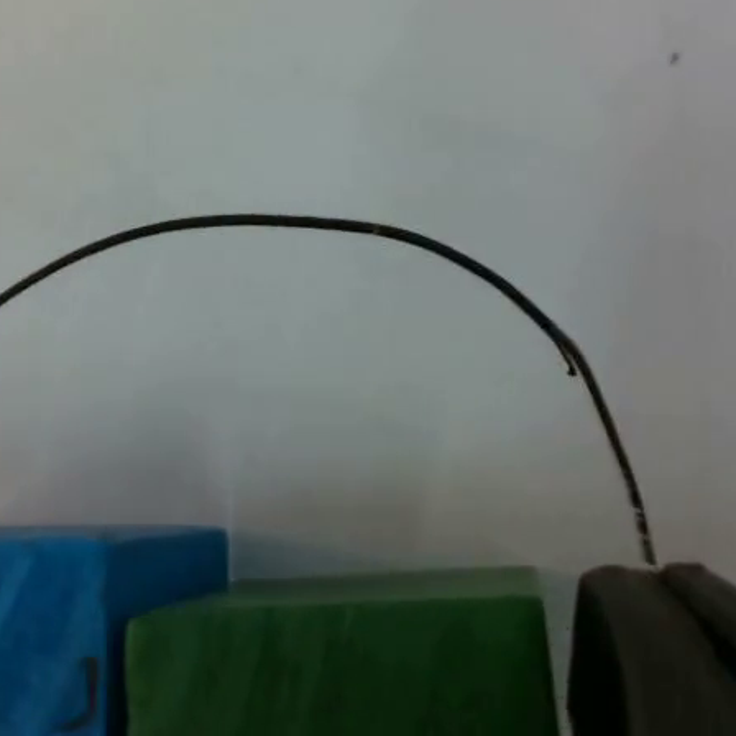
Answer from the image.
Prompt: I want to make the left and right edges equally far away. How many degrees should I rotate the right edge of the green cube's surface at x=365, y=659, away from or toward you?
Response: Turn it away from me by 9°

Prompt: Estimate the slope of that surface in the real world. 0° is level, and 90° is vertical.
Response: 2°

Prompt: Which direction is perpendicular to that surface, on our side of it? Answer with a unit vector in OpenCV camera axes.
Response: (-0.15, -0.18, -0.97)

